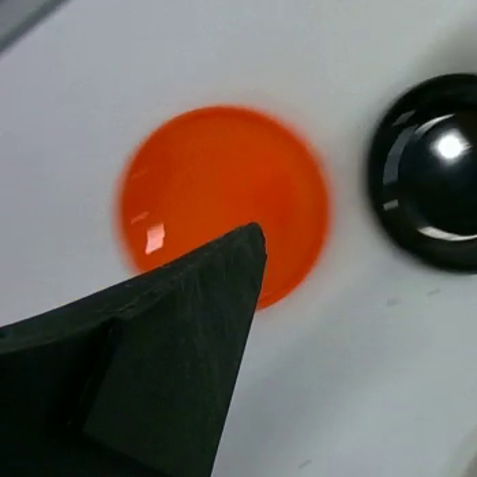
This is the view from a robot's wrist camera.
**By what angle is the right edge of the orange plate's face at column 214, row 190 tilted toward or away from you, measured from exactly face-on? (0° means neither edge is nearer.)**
18 deg toward me

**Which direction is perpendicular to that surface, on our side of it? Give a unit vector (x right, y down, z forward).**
(-0.27, 0.09, -0.96)

